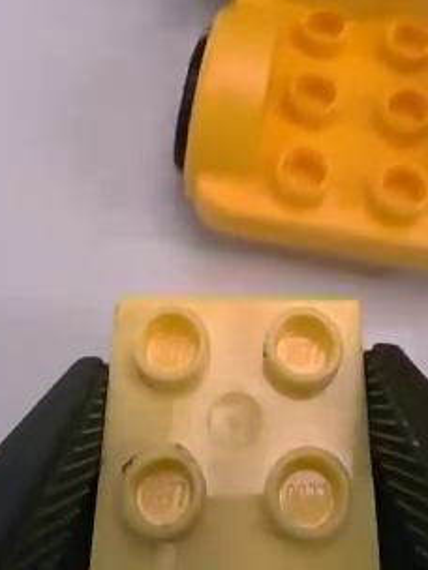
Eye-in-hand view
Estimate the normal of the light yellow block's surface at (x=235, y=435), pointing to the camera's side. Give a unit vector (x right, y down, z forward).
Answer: [-0.01, -0.37, -0.93]
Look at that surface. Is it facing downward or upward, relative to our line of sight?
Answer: up
